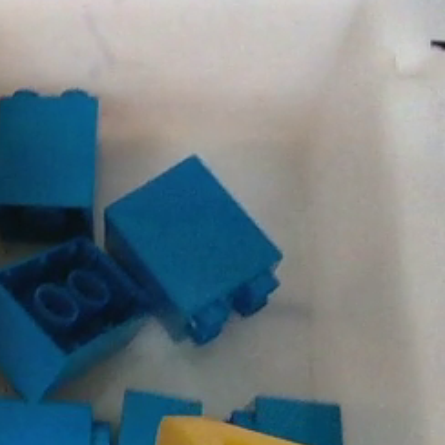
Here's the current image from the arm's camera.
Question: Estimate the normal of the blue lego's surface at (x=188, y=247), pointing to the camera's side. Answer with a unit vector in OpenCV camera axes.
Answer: x=0.15, y=-0.41, z=-0.90

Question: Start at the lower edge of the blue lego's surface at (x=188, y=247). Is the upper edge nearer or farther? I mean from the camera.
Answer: Farther

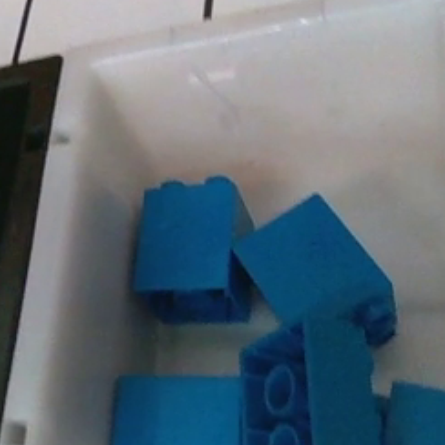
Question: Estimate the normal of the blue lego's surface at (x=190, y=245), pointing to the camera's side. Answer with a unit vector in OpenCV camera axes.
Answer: x=-0.22, y=-0.48, z=-0.85

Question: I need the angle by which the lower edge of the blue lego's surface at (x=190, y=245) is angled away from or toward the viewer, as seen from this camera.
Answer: Toward by 28 degrees

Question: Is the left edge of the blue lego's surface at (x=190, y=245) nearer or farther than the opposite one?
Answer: Farther

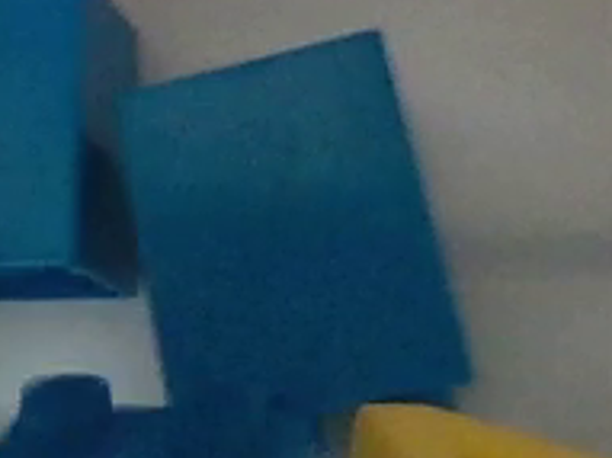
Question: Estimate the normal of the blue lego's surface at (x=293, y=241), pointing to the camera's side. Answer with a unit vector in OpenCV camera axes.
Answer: x=-0.13, y=-0.14, z=-0.98

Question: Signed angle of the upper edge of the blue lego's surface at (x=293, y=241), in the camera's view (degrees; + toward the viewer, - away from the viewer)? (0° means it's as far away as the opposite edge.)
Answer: -8

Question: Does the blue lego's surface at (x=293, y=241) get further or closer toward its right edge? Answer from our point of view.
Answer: Closer

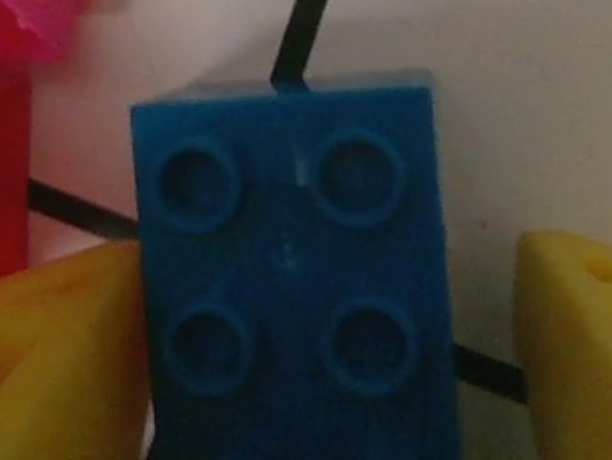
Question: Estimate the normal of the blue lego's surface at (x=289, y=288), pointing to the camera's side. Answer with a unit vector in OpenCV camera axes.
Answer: x=-0.10, y=0.26, z=-0.96

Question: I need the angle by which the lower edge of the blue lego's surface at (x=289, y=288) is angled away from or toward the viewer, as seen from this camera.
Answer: Away by 19 degrees

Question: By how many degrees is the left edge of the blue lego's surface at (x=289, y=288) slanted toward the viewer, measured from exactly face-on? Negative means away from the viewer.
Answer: -7

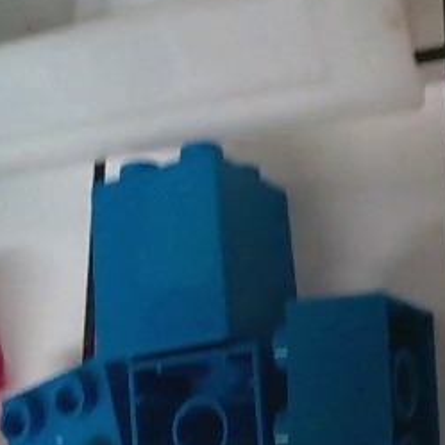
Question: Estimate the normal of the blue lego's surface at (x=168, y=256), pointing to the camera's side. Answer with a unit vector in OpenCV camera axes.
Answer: x=-0.53, y=-0.23, z=-0.82

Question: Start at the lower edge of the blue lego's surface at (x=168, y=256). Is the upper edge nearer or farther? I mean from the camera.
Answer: Farther

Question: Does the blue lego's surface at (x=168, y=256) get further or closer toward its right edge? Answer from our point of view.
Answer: Closer

